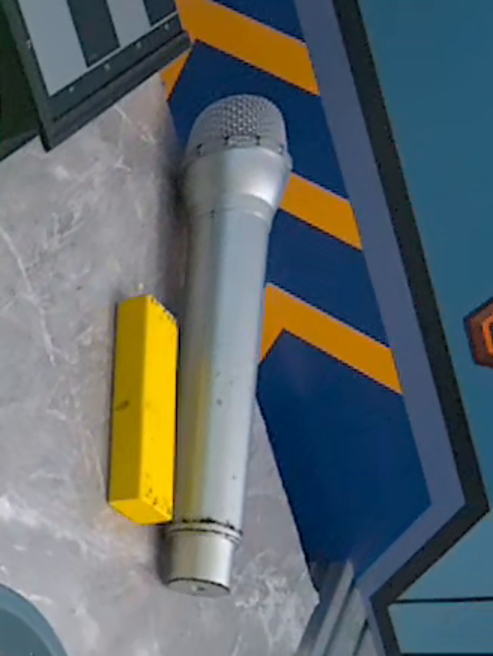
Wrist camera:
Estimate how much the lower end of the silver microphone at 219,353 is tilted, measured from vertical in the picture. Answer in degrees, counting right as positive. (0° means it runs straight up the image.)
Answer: -5
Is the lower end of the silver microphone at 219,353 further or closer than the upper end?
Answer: closer
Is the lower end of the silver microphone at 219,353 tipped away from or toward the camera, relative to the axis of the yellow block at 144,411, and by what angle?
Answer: toward by 2°
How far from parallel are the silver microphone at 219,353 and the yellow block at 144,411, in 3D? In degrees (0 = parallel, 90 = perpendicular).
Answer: 4°
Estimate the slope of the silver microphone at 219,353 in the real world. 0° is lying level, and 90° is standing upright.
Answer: 2°
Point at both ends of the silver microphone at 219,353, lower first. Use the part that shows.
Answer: 199,594 and 241,96
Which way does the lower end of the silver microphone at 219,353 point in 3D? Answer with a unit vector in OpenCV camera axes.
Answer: x=-0.03, y=0.88, z=-0.47
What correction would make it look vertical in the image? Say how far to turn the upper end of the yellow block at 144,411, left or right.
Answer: turn it left by 2°
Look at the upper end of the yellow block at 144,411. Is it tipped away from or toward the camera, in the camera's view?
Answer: away
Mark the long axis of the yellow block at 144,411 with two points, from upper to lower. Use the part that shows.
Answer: 148,295 and 141,524
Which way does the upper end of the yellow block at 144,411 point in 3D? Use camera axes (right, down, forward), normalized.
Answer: x=-0.03, y=-0.90, z=0.44
